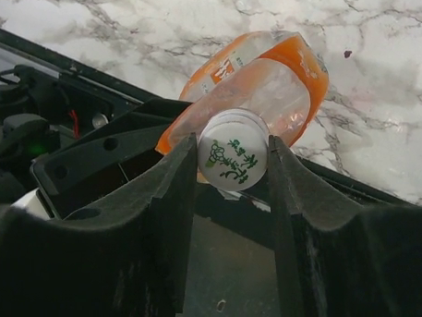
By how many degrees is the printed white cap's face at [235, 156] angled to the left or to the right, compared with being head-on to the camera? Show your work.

Normal (right, down, forward): x=-0.13, y=0.33, z=-0.94
Result: Left by 4°.

